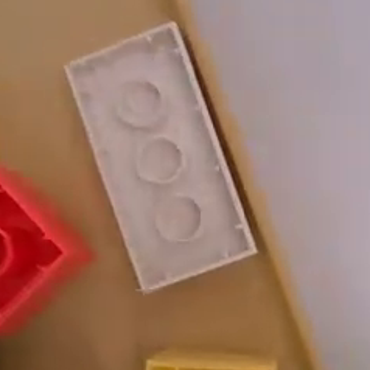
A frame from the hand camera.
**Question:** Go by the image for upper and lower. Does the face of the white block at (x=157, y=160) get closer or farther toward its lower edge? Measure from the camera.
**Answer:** Closer.

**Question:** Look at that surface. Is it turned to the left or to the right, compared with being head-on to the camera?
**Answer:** To the left.

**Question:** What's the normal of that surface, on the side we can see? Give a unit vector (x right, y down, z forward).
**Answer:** x=-0.20, y=-0.13, z=-0.97

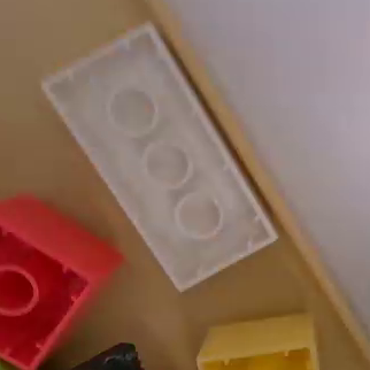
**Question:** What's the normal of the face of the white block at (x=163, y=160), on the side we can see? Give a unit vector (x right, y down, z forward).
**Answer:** x=-0.25, y=0.14, z=-0.96

